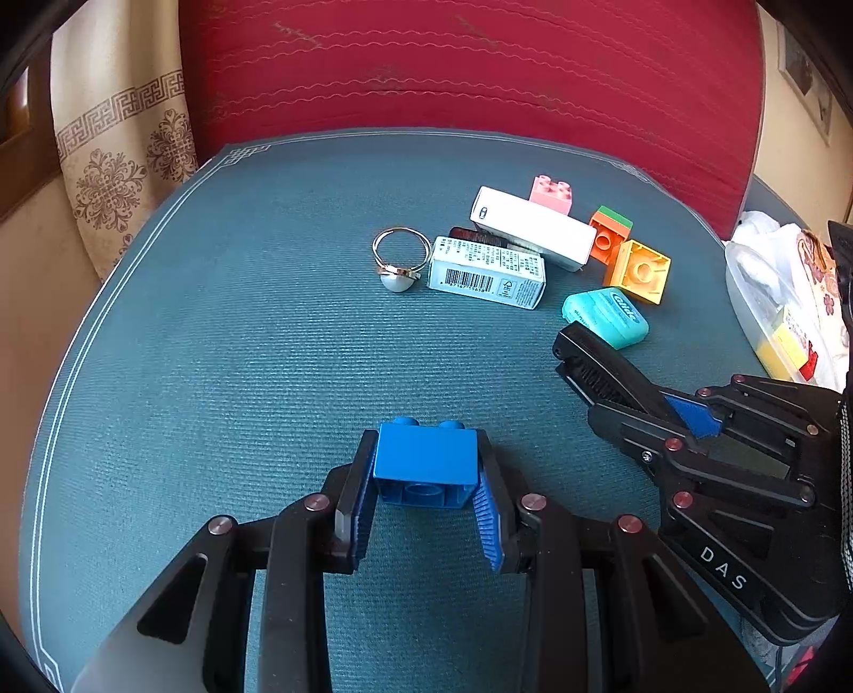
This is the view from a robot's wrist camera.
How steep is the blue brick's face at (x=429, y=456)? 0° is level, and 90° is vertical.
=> 2 degrees
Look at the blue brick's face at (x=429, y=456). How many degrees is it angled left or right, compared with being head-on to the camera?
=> right by 5 degrees
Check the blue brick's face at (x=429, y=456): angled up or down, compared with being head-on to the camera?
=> up
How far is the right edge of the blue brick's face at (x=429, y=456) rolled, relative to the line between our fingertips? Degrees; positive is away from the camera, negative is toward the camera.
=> 3
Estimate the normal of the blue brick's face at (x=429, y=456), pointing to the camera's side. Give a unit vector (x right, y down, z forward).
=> (0.07, -0.66, -0.75)
